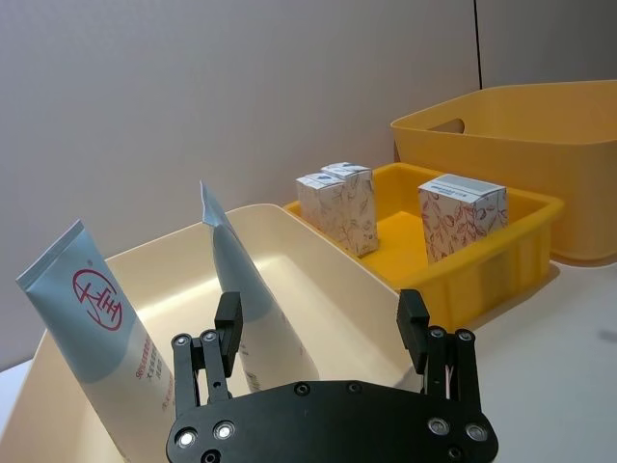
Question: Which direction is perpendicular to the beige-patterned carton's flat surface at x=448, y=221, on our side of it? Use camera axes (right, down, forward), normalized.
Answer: (-0.84, 0.46, -0.28)

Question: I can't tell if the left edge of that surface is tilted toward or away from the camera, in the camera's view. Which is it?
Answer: away from the camera

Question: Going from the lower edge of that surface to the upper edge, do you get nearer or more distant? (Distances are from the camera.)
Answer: nearer

